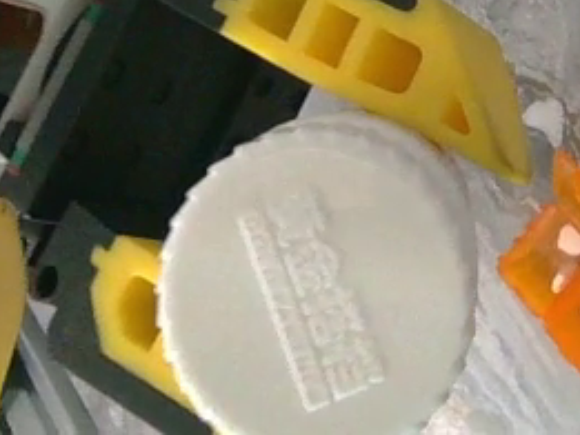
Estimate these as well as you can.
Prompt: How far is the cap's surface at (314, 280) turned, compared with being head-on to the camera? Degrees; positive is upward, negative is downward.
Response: -11

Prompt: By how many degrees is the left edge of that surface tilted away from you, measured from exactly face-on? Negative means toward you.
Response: 6

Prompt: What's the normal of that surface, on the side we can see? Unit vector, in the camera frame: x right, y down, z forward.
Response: x=-0.13, y=0.12, z=-0.98

